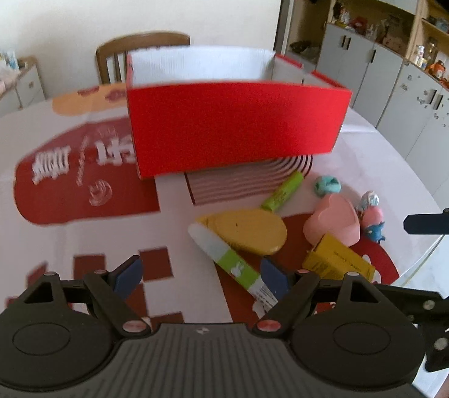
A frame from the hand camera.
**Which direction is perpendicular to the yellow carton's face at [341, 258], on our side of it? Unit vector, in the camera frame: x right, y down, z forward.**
(0.13, -0.65, -0.75)

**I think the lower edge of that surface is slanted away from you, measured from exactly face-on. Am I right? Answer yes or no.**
No.

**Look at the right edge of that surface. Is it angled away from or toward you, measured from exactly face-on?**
Away.

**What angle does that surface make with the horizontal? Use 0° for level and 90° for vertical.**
0°.

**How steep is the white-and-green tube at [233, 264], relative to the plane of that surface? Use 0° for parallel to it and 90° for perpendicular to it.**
0°.

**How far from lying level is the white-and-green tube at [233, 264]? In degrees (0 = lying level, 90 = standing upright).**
0°.

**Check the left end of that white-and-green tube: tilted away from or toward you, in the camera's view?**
Away.

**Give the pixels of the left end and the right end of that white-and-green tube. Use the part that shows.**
[192, 223] and [274, 304]

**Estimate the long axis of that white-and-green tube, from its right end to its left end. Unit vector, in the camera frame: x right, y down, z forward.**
(-0.70, -0.60, 0.39)

